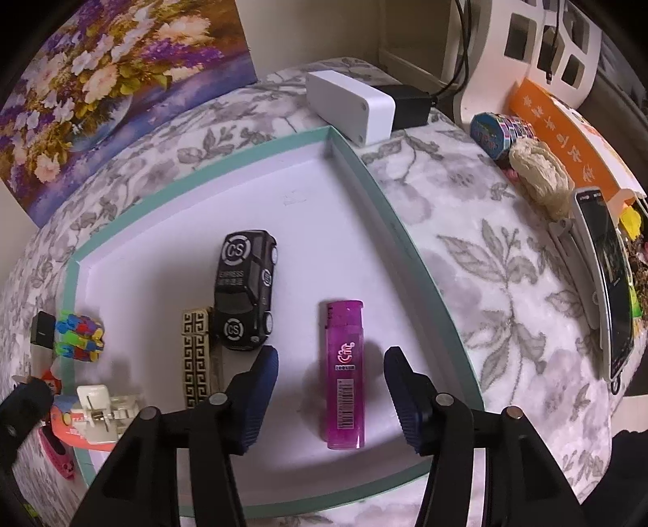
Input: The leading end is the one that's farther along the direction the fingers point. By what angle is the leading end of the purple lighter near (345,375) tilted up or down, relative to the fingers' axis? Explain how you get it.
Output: Ends: upper (343,300); lower (346,449)
Axis, lower to upper (right, down, forward): (0.00, -0.90, 0.43)
Fingers: (0.01, -0.17, 0.99)
Result: up by 55°
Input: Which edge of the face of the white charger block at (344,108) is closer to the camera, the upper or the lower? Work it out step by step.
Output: Normal (right, down, forward): (-0.87, 0.42, -0.27)
Result: upper
